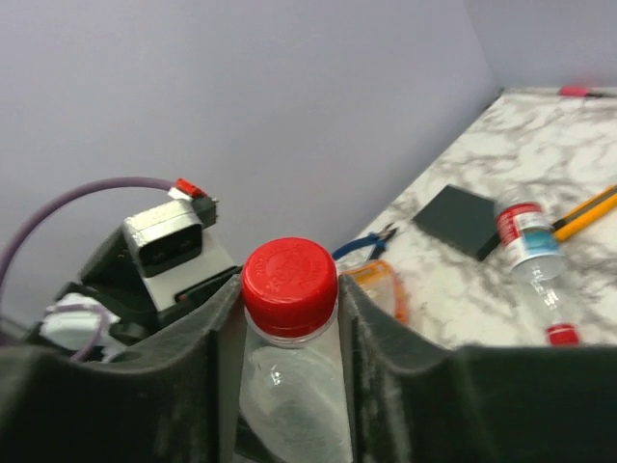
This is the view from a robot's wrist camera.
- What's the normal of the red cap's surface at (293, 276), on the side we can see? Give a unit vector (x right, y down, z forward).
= (-0.05, -0.72, -0.69)
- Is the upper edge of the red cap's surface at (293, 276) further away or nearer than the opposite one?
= Further away.
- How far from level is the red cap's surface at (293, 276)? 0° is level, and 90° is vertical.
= 32°.
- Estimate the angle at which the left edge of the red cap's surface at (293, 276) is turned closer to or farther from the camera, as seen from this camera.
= 6° farther.
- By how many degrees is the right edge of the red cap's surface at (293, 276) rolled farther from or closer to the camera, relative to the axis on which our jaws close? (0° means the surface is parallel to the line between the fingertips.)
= 1° closer.
